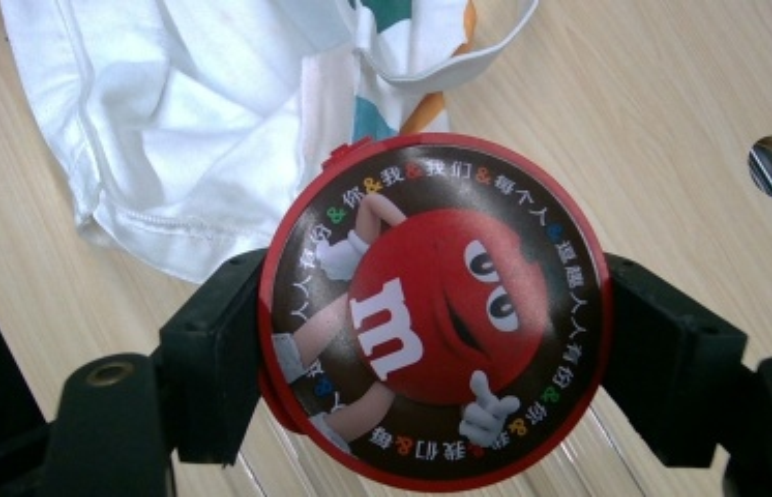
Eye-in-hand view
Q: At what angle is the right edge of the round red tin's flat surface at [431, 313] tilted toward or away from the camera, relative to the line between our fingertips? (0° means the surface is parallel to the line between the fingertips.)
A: away from the camera by 1°
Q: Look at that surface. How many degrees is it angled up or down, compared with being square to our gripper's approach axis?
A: up by 18°
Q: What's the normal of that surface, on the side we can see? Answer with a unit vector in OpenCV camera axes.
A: x=0.03, y=0.00, z=-1.00
